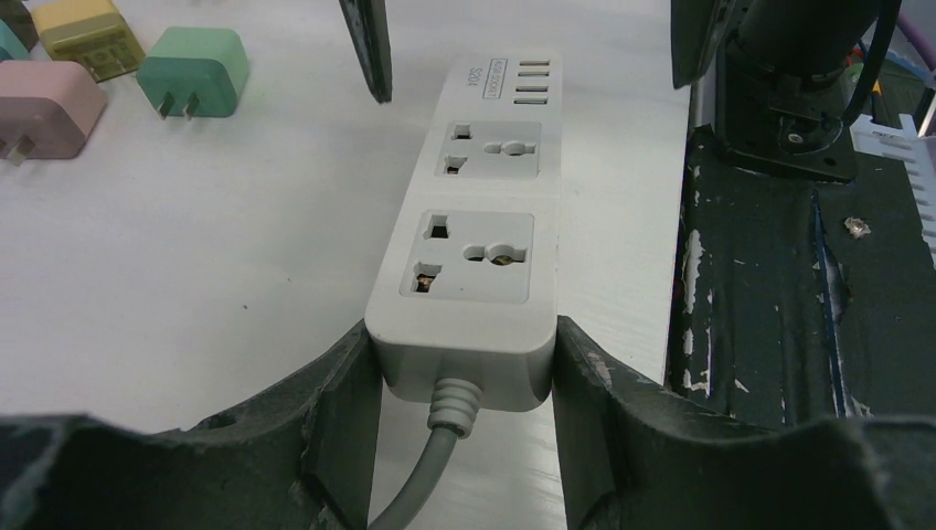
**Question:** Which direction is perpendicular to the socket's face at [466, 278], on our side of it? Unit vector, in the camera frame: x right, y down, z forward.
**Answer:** x=-0.08, y=-0.65, z=-0.75

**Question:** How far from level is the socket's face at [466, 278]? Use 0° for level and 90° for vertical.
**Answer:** 10 degrees

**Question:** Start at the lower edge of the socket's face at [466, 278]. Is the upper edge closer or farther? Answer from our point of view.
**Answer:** farther

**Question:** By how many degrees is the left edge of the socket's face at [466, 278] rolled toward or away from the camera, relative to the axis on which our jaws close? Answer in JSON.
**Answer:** {"direction": "away", "degrees": 4}

